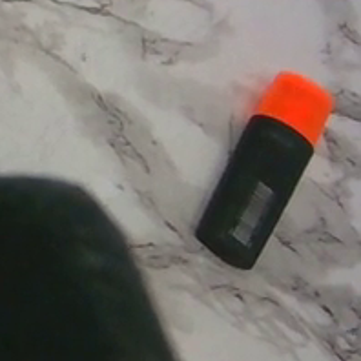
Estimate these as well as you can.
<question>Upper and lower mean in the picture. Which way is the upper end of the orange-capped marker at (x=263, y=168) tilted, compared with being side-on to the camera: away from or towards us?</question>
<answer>Away from us</answer>
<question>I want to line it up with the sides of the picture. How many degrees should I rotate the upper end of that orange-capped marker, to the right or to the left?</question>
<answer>Turn it to the left by 26 degrees</answer>
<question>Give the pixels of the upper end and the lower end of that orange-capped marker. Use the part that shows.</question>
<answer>(x=308, y=77) and (x=219, y=258)</answer>
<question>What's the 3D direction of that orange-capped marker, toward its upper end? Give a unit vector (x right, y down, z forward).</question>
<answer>[0.39, -0.76, 0.53]</answer>
